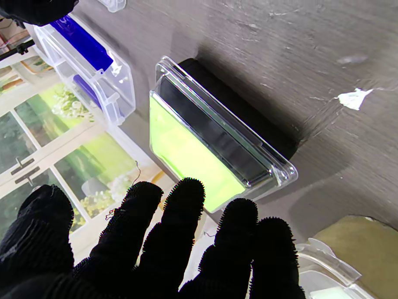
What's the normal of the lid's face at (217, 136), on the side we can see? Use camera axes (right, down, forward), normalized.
[-0.40, 0.18, -0.90]
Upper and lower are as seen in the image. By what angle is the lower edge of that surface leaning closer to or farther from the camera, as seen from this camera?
farther by 9°
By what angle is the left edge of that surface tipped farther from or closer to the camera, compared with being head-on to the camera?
farther by 20°
